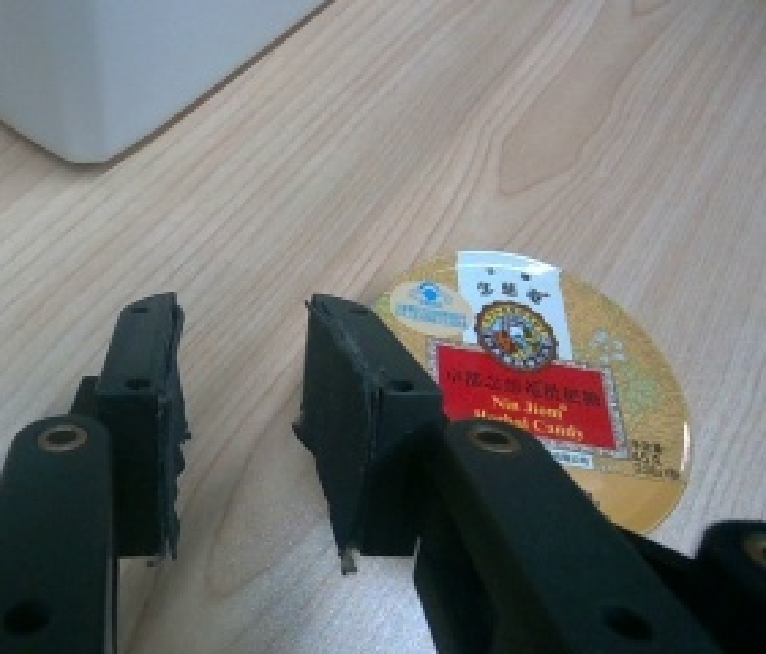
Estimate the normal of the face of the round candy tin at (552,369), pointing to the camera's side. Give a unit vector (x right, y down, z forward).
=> (0.32, -0.48, -0.82)
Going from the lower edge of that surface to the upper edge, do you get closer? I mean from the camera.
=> No.
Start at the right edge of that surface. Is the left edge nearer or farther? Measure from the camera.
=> Nearer.
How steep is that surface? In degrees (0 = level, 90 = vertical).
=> 0°.
